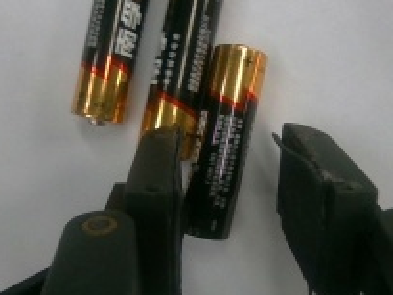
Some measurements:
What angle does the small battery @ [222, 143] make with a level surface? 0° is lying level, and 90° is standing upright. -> 1°
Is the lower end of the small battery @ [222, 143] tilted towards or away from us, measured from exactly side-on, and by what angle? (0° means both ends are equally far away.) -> away by 1°
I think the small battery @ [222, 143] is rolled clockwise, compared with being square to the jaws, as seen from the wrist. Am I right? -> yes
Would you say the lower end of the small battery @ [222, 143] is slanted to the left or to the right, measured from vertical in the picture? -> left
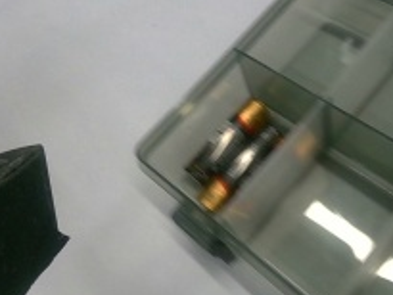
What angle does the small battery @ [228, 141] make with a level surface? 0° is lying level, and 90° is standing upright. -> 3°
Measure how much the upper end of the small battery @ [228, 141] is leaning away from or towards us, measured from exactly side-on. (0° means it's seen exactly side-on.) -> away by 8°
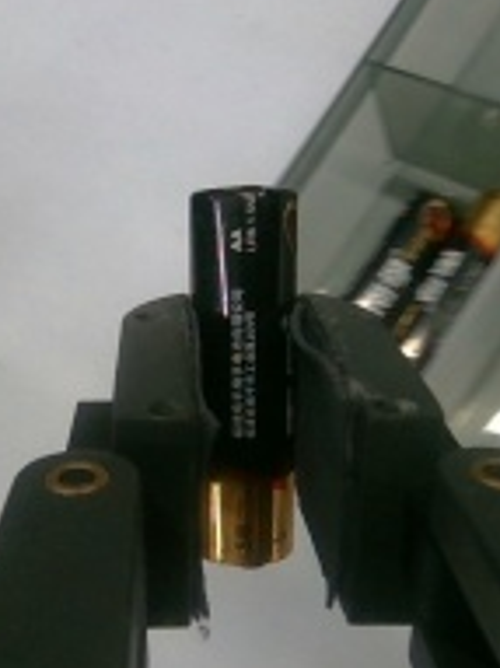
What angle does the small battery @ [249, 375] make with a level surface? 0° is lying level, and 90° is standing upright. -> 32°
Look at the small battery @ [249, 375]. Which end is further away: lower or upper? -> lower
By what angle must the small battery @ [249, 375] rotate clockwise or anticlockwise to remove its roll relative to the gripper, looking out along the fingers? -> turn it clockwise by 3°
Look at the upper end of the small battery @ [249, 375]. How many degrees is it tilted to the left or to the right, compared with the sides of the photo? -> left by 2°
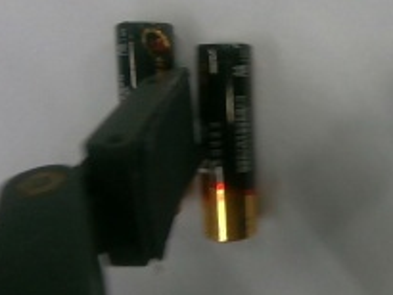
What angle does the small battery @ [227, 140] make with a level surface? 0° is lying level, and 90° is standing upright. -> 0°
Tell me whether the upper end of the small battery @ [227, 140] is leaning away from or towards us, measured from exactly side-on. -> towards
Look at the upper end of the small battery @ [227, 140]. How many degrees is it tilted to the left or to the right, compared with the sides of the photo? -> left by 3°
